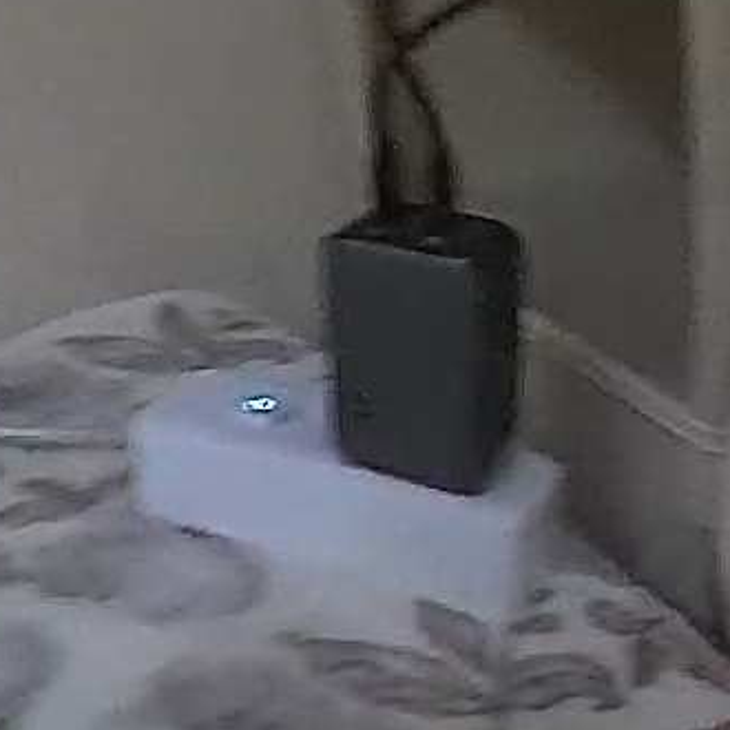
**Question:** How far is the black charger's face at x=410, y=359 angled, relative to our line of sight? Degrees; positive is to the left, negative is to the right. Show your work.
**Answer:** Normal (right, down, forward): (-0.26, 0.41, -0.88)
Result: 15

